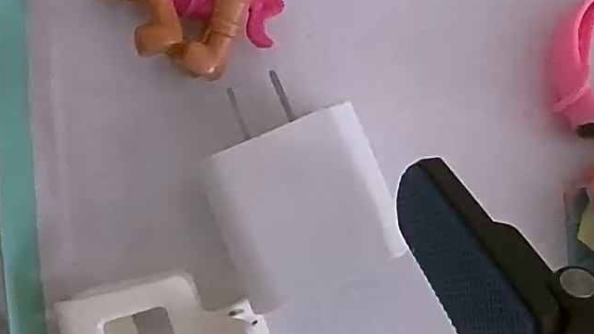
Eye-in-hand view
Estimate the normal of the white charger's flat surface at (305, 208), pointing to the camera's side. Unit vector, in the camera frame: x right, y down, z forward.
[0.09, -0.04, -1.00]
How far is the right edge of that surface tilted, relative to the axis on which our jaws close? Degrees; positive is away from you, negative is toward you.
-9
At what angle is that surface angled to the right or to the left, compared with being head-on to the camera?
6° to the right.
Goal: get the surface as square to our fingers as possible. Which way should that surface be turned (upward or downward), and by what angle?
Turn it 35° downward.
